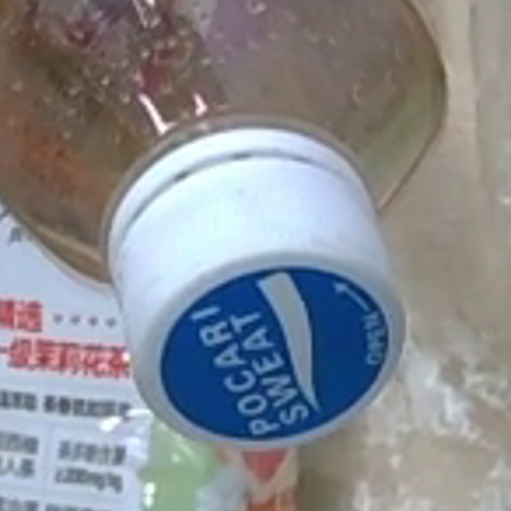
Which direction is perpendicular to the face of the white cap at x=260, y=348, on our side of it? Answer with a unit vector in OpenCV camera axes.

(0.12, 0.55, -0.82)

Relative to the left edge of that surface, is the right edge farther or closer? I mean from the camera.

farther

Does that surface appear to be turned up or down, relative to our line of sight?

down

